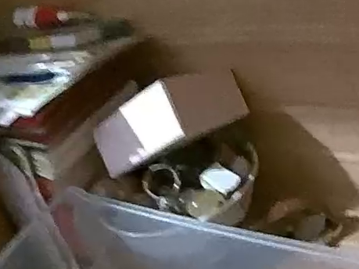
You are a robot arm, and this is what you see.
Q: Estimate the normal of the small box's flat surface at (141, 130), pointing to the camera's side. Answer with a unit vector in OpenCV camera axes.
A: (-0.61, 0.24, -0.75)
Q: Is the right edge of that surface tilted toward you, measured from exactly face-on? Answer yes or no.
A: Yes.
